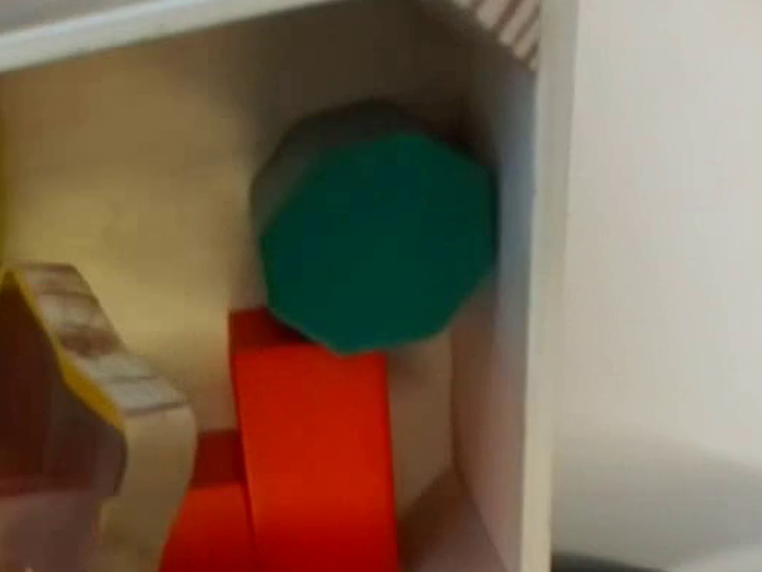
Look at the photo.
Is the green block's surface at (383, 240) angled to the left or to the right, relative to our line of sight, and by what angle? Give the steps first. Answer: Normal (right, down, forward): [0.19, 0.33, -0.93]
Result: Right by 12 deg.
